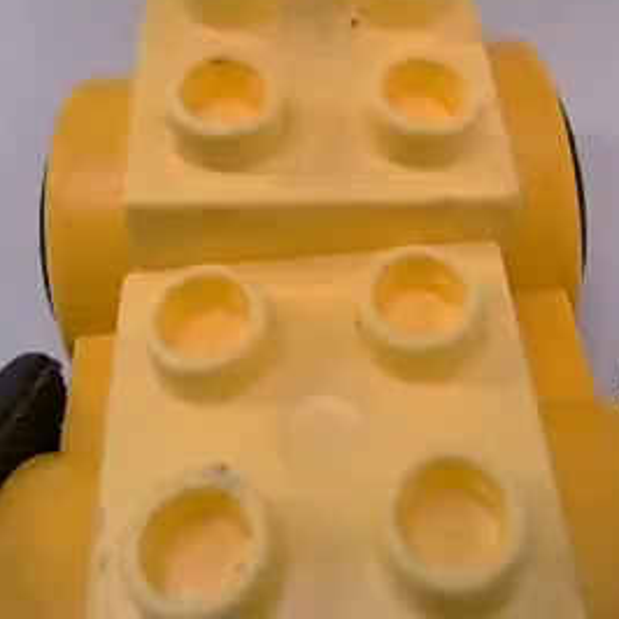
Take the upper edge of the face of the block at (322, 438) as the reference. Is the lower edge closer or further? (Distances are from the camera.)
closer
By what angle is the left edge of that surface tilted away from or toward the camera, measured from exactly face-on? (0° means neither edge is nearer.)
2 degrees away
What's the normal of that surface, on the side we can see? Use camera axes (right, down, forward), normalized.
(-0.05, -0.54, -0.84)
